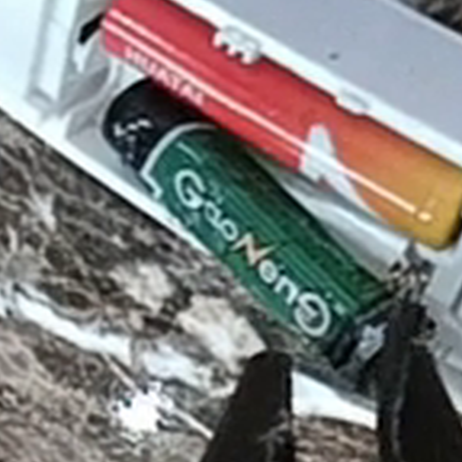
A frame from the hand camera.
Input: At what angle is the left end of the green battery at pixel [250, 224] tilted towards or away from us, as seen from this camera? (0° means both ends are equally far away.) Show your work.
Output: Ends: left [121, 93]; right [383, 351]
Axis, right to left (right, down, forward): (-0.63, -0.64, 0.44)
Result: 27° away
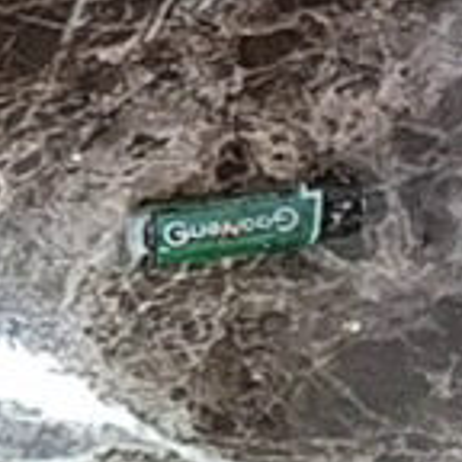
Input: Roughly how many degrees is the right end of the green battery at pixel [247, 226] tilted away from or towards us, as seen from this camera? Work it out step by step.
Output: Ends: right [364, 206]; left [129, 242]
Axis, left to right (right, down, forward): (0.97, -0.10, 0.22)
Result: 14° away
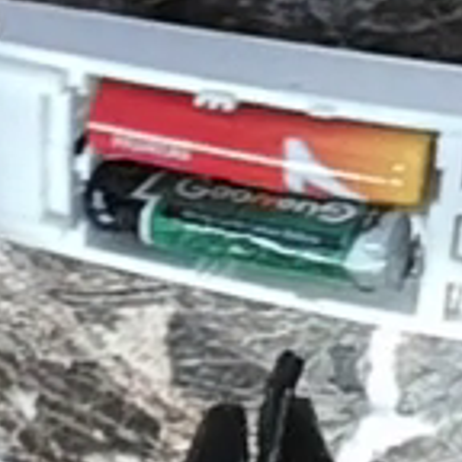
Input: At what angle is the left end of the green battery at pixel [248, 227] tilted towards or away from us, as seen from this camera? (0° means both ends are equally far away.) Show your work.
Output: Ends: left [85, 191]; right [412, 259]
Axis, right to left (right, down, forward): (-0.93, -0.20, 0.32)
Result: 18° away
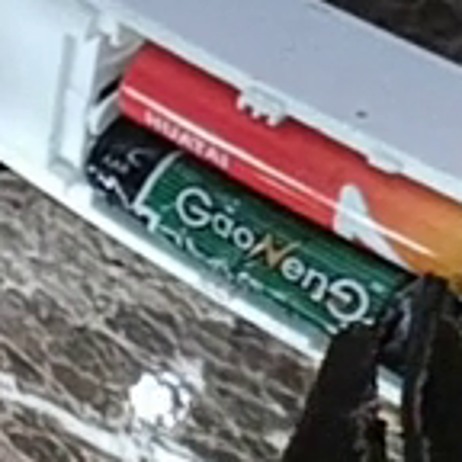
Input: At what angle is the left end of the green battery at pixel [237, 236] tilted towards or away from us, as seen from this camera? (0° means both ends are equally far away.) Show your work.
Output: Ends: left [91, 146]; right [386, 321]
Axis, right to left (right, down, forward): (-0.78, -0.47, 0.40)
Result: 24° away
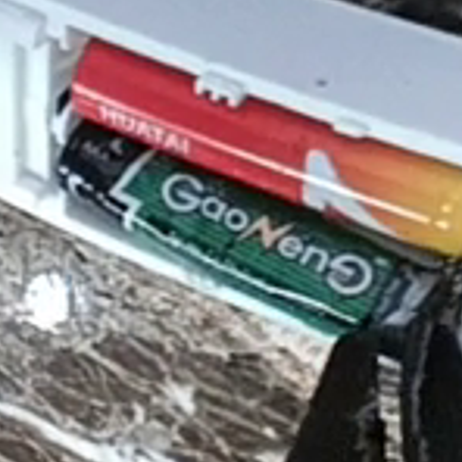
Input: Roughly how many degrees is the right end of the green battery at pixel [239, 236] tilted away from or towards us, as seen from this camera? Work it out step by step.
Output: Ends: right [419, 317]; left [62, 147]
Axis, left to right (right, down, forward): (0.84, 0.41, -0.35)
Result: 21° towards
